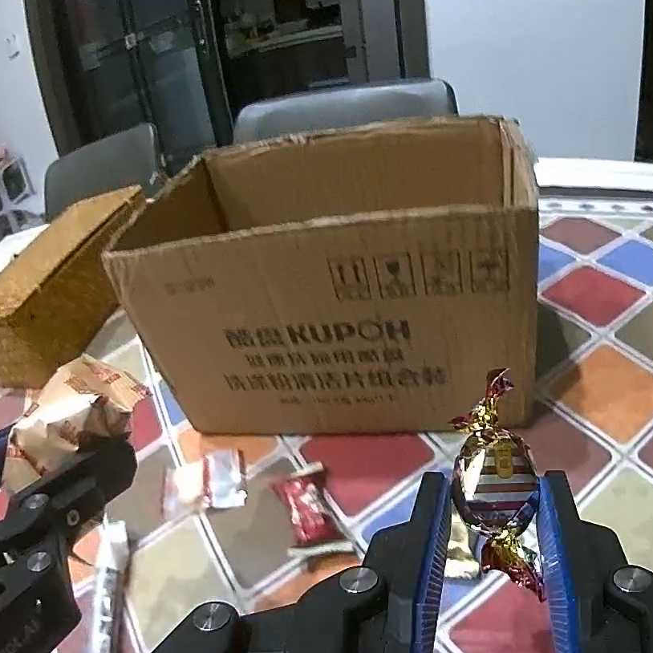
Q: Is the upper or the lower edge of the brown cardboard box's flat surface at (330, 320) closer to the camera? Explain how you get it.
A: Normal (right, down, forward): x=-0.21, y=0.66, z=-0.72
Result: Upper.
